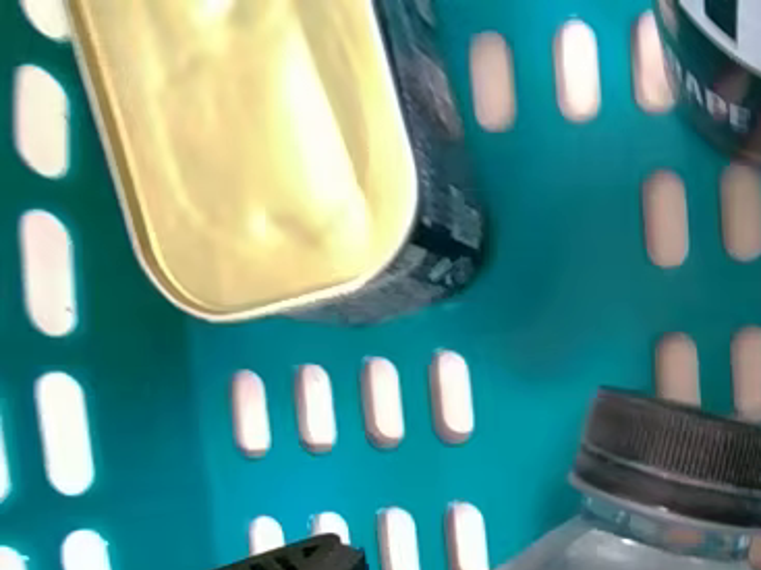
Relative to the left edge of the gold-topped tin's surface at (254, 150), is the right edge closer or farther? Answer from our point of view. Closer
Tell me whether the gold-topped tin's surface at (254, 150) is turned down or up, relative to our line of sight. Up
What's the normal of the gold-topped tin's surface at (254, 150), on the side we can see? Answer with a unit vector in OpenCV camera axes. (-0.38, -0.12, -0.92)
